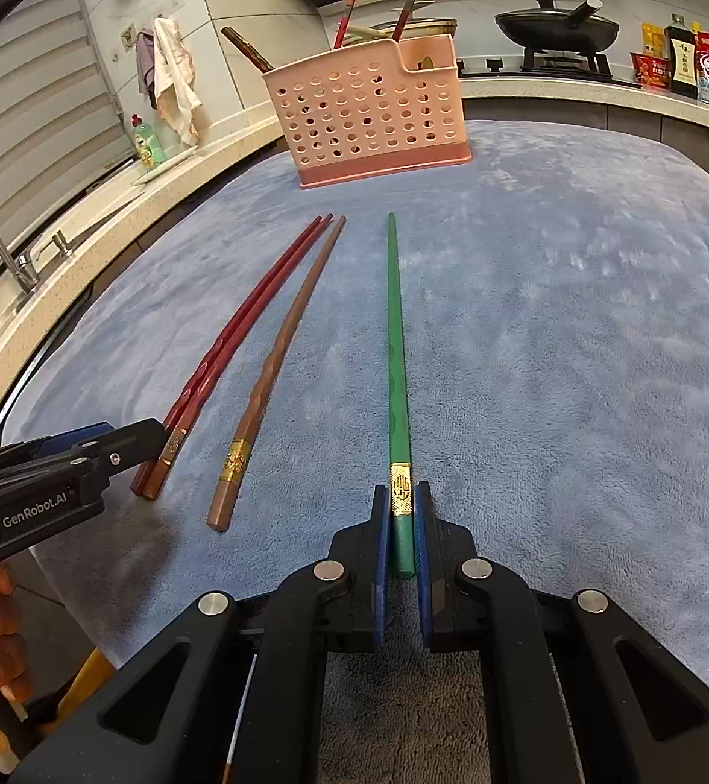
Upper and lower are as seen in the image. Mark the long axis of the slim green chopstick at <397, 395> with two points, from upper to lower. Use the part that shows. <391, 213> and <405, 578>
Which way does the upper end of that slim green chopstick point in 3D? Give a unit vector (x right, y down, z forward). (0.04, -0.77, 0.63)
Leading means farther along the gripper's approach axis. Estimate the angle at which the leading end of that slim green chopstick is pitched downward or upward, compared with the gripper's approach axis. up by 38°
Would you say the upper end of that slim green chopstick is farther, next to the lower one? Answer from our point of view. yes
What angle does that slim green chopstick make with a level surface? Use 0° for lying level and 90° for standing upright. 1°
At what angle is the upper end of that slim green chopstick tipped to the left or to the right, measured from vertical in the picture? left by 2°
